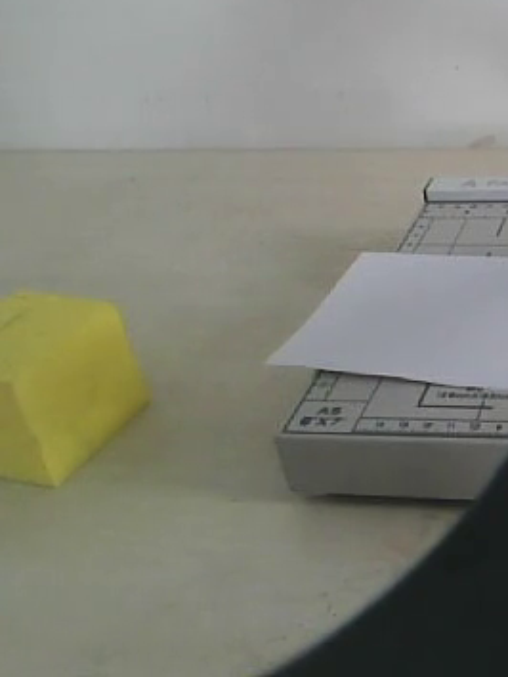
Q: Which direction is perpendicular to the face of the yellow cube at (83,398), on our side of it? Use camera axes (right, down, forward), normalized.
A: (0.79, 0.15, -0.59)
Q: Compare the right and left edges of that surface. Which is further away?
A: the right edge
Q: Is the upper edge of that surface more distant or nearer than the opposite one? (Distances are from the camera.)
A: nearer
